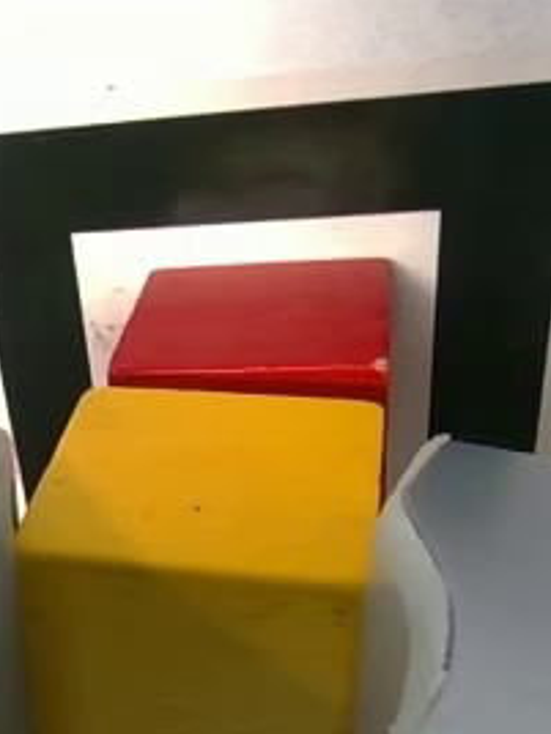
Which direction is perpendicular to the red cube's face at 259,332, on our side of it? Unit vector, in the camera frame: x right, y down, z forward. [-0.04, -0.89, -0.46]
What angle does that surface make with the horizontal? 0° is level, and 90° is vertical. 90 deg
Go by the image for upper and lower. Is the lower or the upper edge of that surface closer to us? lower
